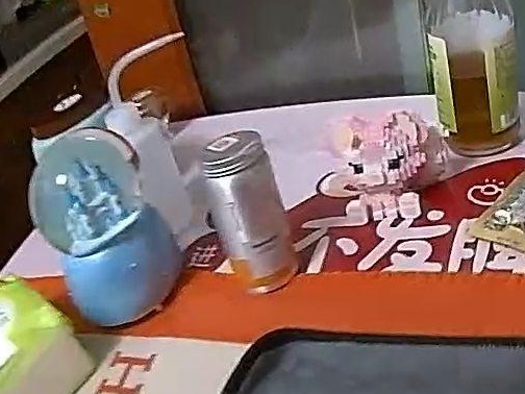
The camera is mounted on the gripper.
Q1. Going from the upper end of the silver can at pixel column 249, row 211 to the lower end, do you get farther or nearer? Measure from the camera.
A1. Farther.

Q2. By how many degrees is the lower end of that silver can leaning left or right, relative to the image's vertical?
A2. 16 degrees right.

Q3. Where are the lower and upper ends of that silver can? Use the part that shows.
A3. column 273, row 290 and column 228, row 132

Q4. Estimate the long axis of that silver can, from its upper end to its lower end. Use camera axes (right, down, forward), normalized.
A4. x=0.27, y=0.89, z=0.38

